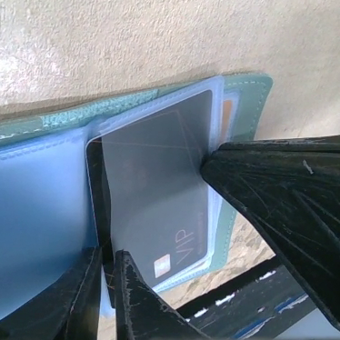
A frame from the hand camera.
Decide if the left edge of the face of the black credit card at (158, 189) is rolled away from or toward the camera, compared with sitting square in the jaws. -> toward
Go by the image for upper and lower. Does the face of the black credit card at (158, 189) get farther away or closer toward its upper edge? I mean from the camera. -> closer
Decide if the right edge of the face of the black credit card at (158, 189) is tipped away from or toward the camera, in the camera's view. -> away
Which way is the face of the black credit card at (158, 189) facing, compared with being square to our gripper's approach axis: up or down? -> up
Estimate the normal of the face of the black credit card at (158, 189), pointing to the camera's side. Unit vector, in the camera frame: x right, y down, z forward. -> (0.64, 0.43, -0.64)
